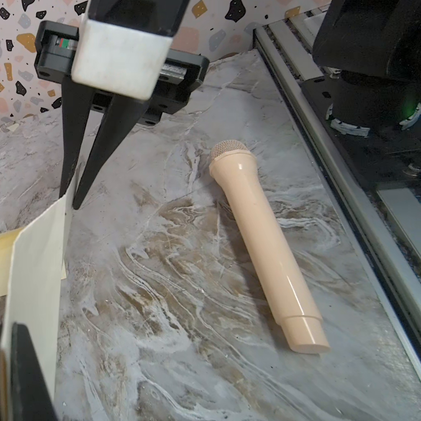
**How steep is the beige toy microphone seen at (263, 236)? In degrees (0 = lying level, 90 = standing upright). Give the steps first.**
Ends: lower (313, 353); upper (222, 141)
Axis, upper to lower (right, down, forward): (0.20, 0.77, -0.61)
Up: (-0.04, -0.63, -0.77)
Result: 1 deg

